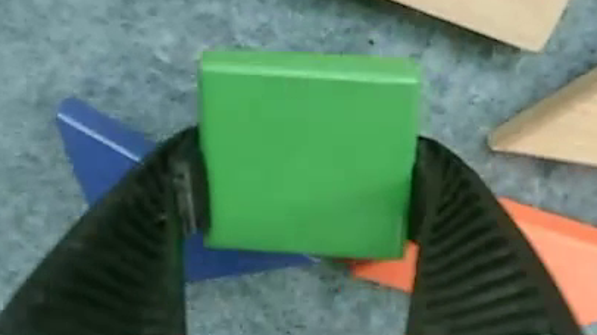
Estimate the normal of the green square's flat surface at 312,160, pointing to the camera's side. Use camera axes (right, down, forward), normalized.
x=-0.09, y=0.52, z=-0.85

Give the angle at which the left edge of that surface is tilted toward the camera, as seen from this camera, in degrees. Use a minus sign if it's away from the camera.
-5

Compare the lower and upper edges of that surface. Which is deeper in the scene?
Lower.

